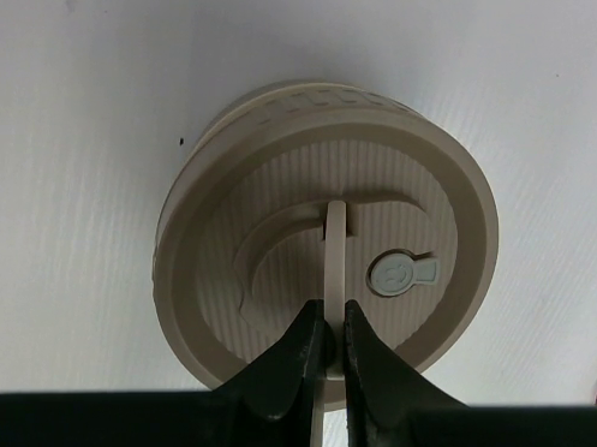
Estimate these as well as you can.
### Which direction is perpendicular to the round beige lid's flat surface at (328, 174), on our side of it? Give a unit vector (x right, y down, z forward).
(0.15, 0.39, -0.91)

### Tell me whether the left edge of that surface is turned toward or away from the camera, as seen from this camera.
Toward the camera

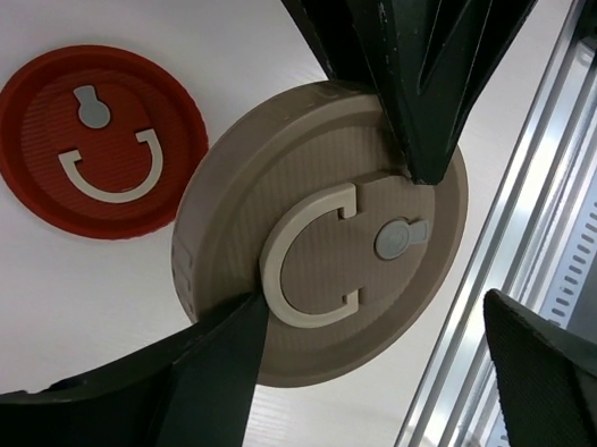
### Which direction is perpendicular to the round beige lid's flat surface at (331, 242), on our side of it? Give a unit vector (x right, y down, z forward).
(0.47, 0.36, -0.80)

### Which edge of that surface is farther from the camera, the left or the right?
The right edge

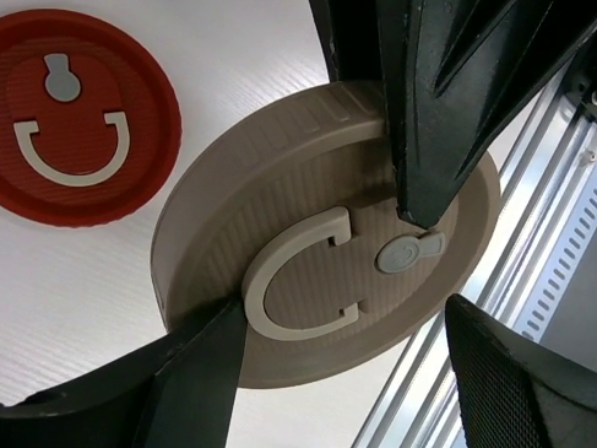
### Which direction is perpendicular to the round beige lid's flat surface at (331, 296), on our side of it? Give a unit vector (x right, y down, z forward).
(0.39, 0.59, -0.70)

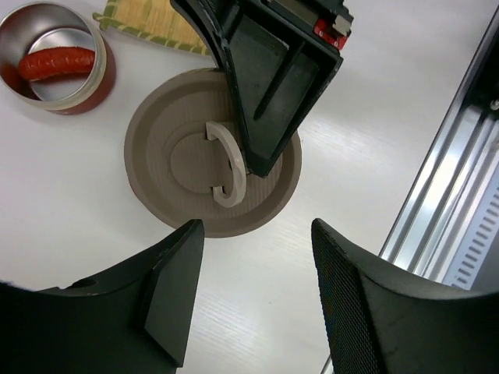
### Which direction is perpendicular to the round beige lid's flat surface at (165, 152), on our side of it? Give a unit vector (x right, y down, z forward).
(0.10, 0.34, -0.93)

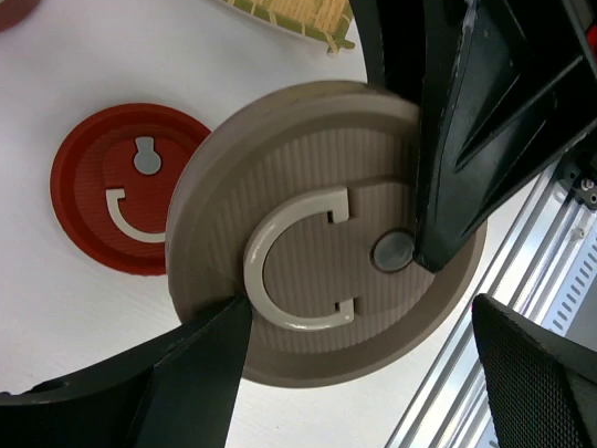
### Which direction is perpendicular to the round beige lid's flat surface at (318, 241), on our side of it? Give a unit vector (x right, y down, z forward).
(0.23, 0.40, -0.89)

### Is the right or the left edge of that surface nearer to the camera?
The left edge

